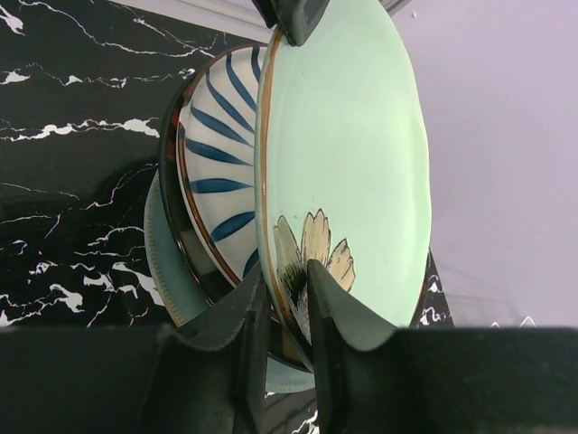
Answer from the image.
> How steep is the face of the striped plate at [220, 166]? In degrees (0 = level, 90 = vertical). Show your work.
Normal (right, down, forward): x=0.62, y=-0.33, z=-0.71
Up: x=0.65, y=-0.26, z=-0.71
Result: 4 degrees
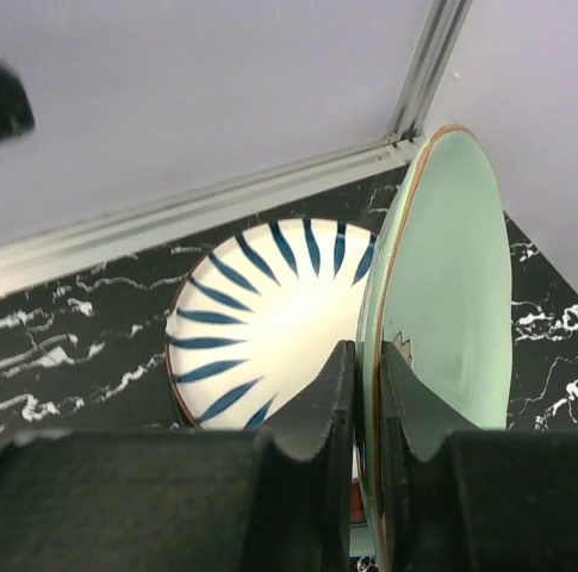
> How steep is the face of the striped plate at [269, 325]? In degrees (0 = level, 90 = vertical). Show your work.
Normal (right, down, forward): x=0.11, y=-0.53, z=-0.84
Up: x=0.10, y=-0.53, z=-0.84
Result: 1 degree
